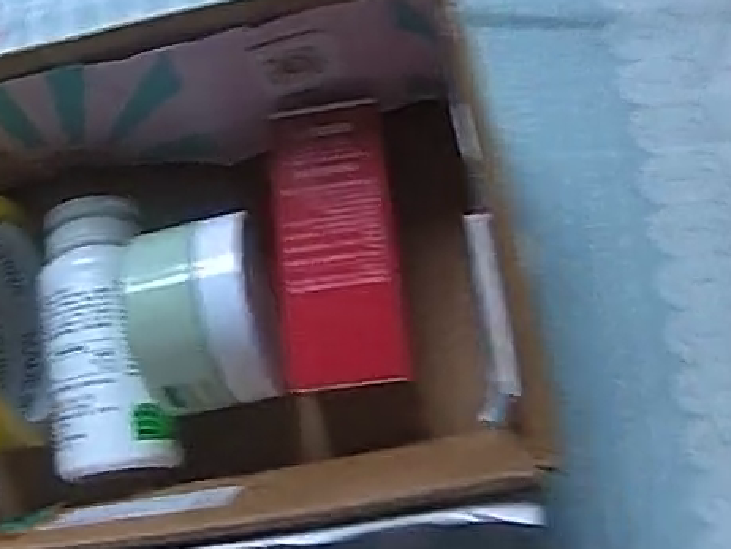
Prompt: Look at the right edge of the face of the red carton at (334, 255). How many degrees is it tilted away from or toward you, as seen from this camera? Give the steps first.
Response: Normal (right, down, forward): [-0.12, -0.24, -0.96]
Result: 9 deg toward.

